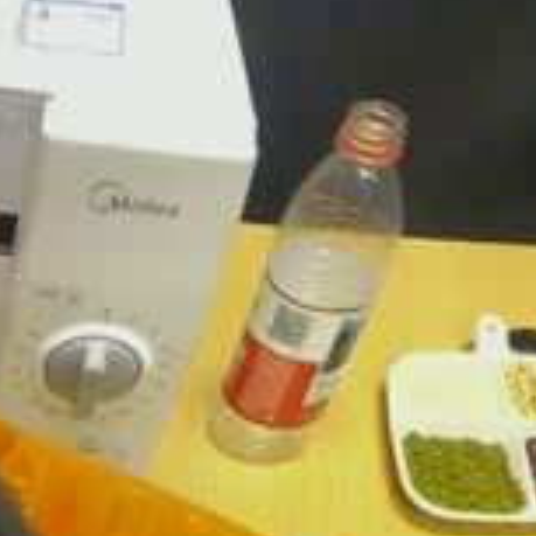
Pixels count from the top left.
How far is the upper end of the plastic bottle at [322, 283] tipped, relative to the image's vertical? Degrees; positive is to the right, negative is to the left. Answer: 21
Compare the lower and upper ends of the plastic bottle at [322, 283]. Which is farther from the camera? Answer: The lower end.
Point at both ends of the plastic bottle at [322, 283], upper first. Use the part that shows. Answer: [382, 100] and [245, 461]
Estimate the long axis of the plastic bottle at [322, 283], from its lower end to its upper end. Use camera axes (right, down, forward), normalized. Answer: [0.26, -0.87, -0.42]
